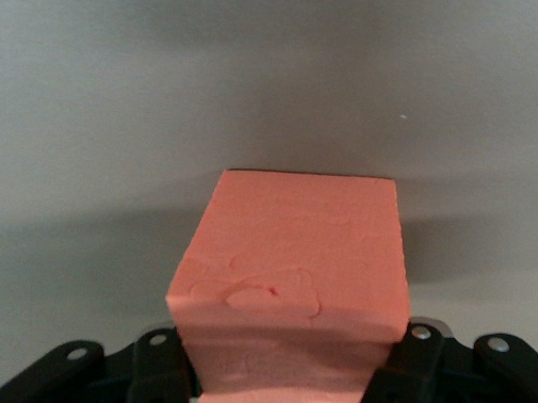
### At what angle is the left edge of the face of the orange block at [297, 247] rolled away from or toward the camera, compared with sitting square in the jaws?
2° toward

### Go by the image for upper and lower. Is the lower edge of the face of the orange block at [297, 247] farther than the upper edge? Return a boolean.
False

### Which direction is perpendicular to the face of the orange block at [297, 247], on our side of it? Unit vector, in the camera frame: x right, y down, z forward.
x=-0.05, y=-0.76, z=-0.65

